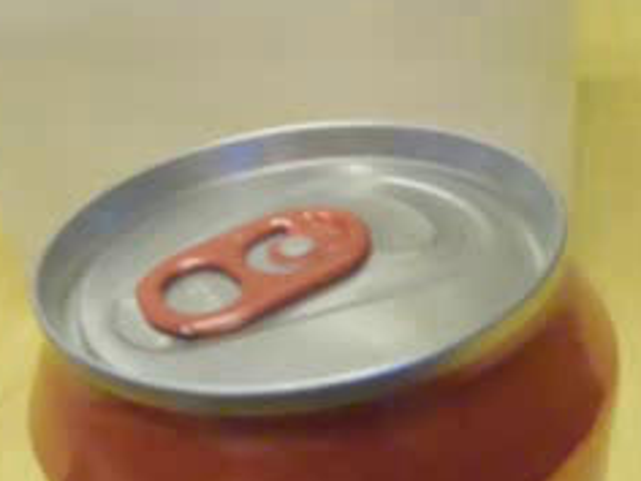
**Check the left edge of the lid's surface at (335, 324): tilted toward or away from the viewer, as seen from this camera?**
Away from the viewer

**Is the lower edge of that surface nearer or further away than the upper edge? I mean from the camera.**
Nearer

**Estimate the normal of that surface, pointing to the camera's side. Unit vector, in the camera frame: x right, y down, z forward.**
x=-0.16, y=-0.80, z=-0.57

